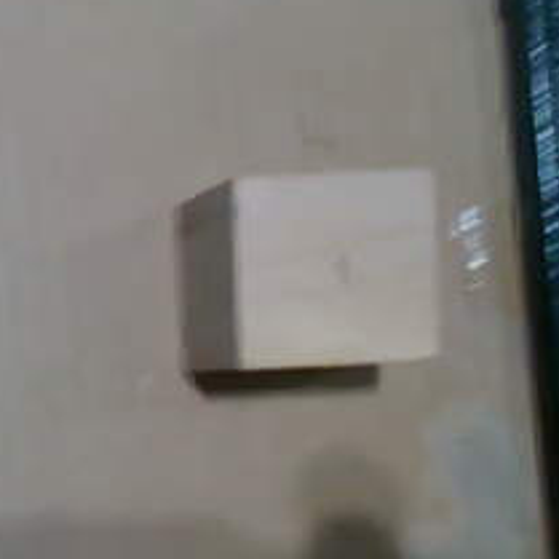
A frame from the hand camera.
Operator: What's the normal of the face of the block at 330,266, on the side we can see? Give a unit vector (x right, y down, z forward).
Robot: (0.37, -0.09, -0.92)
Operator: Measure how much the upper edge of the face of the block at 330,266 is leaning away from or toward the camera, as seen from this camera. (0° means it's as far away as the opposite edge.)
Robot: 6 degrees away
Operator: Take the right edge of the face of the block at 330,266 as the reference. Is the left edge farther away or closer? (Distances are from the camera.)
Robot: closer
